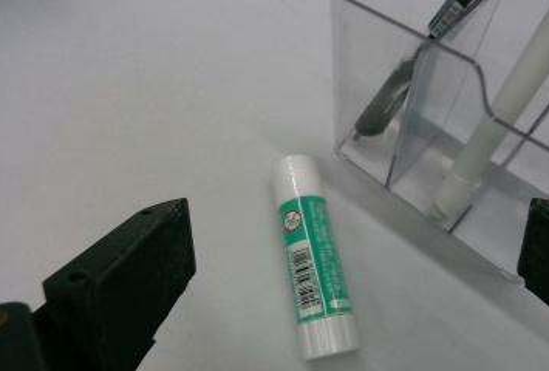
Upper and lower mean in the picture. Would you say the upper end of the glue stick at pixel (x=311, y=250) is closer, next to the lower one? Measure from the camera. no
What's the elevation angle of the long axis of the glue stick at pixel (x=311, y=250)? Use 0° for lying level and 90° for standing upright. 0°
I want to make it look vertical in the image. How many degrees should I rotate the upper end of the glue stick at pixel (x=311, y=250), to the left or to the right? turn it 13° to the right
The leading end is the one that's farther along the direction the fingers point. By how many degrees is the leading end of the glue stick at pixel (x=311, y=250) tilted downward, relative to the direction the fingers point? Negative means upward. -43
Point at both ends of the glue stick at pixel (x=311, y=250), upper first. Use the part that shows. (x=289, y=155) and (x=334, y=354)
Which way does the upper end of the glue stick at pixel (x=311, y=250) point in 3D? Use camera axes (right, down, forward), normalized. (-0.16, -0.85, 0.50)
